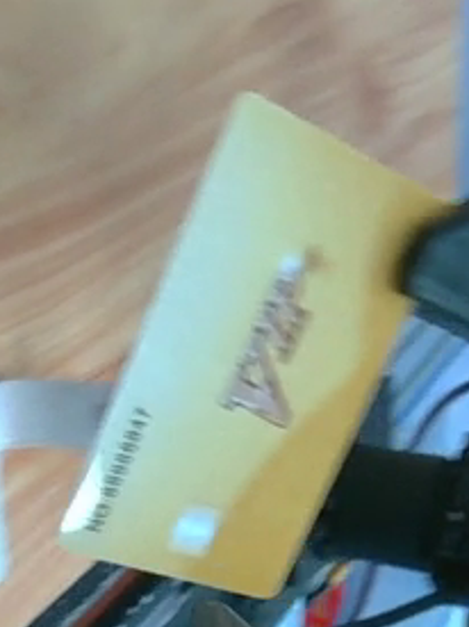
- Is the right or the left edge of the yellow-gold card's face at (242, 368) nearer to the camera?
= the left edge
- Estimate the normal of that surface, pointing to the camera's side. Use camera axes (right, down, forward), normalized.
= (0.51, 0.21, -0.83)
